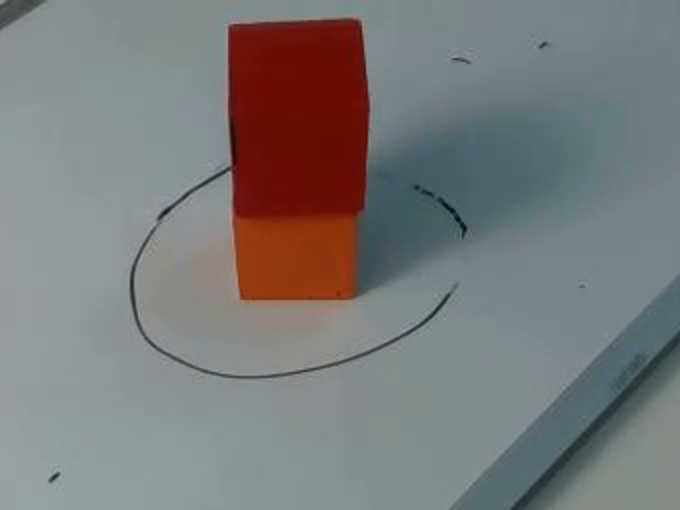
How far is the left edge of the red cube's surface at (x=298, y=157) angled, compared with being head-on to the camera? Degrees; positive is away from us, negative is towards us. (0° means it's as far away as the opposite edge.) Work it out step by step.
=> Normal (right, down, forward): (0.04, 0.68, -0.73)
Result: -2
